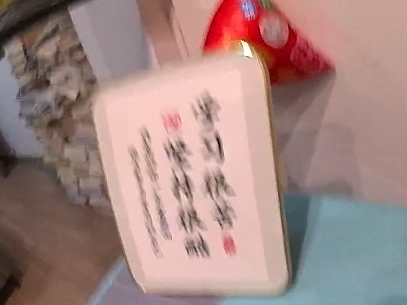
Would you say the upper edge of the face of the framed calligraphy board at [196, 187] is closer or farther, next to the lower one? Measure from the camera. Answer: closer
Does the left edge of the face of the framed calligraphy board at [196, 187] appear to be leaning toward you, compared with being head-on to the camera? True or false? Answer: false
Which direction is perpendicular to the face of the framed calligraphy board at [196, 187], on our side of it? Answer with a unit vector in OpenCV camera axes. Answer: x=-0.39, y=0.16, z=-0.90
